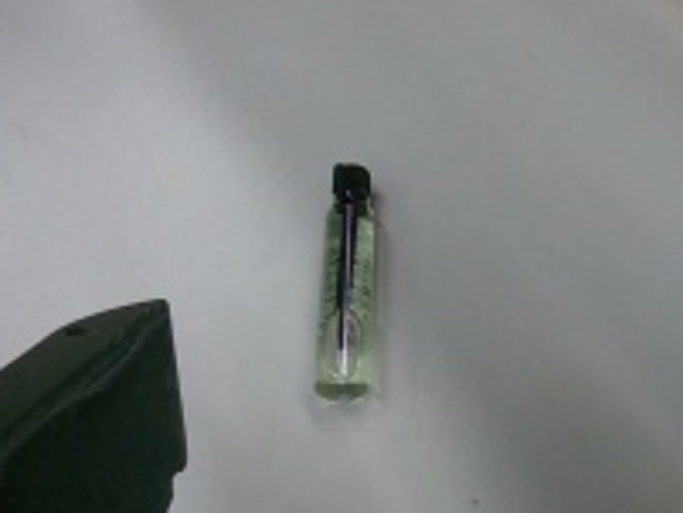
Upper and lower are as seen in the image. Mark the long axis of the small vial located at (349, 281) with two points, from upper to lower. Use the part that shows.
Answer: (353, 164) and (345, 399)
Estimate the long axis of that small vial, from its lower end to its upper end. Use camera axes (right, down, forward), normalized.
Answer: [0.04, -0.84, 0.54]
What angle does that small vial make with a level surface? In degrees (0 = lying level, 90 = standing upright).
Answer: 3 degrees
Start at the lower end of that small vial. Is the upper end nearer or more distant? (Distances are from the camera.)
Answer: more distant
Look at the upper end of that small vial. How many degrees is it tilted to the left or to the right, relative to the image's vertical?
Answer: to the right by 2 degrees
